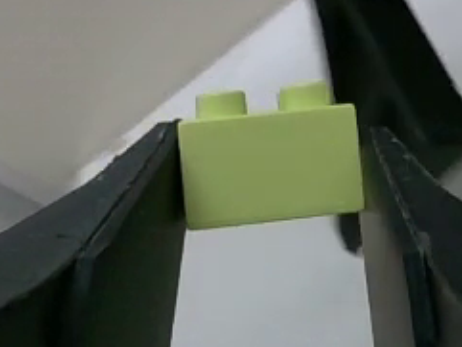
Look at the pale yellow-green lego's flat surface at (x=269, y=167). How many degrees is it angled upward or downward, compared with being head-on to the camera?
4° downward
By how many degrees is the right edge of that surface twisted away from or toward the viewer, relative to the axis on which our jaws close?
3° away from the viewer
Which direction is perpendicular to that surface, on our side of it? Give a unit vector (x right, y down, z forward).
x=-0.04, y=0.08, z=-1.00
